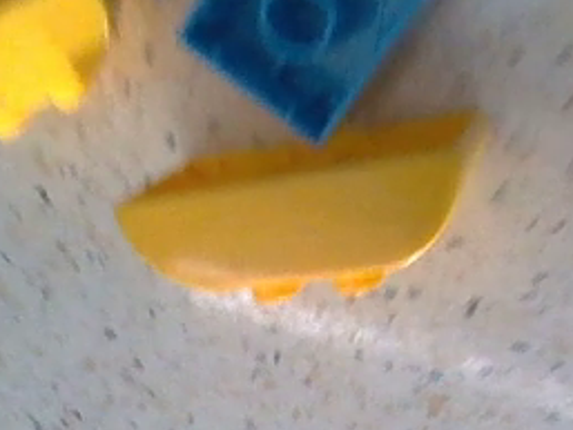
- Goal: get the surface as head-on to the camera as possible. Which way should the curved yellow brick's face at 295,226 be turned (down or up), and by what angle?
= Turn it up by 20 degrees
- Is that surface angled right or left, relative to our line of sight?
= Left
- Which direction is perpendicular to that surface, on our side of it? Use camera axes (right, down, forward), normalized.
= (-0.35, 0.31, -0.89)
